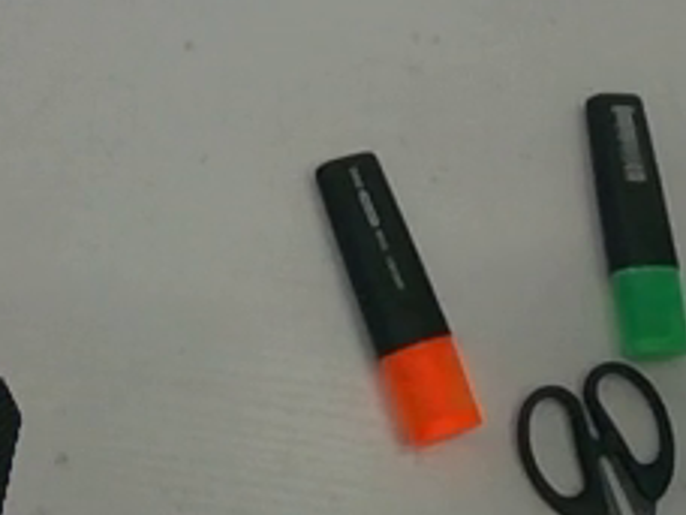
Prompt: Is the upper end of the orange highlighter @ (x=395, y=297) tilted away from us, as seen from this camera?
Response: Yes.

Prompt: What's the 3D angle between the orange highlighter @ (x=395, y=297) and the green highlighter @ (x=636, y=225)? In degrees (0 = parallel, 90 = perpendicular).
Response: 13°.

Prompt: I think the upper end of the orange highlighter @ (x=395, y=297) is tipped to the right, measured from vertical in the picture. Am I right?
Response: No.

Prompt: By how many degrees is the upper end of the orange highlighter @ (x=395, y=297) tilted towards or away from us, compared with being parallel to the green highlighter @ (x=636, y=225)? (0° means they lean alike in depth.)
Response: 5° towards us.

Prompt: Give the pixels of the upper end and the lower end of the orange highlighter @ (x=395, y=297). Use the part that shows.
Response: (x=346, y=155) and (x=444, y=439)

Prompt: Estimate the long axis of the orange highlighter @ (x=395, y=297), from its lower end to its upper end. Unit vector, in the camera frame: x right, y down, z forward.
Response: x=-0.31, y=-0.92, z=0.26

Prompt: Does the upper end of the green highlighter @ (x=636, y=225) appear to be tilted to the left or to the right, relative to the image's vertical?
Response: To the left.

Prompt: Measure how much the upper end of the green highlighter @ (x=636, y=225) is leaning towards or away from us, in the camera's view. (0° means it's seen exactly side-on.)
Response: 20° away from us.

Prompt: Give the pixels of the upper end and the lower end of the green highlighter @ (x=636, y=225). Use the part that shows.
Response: (x=611, y=91) and (x=660, y=359)

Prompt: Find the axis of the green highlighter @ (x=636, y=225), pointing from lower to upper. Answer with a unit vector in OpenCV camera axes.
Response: x=-0.09, y=-0.94, z=0.34

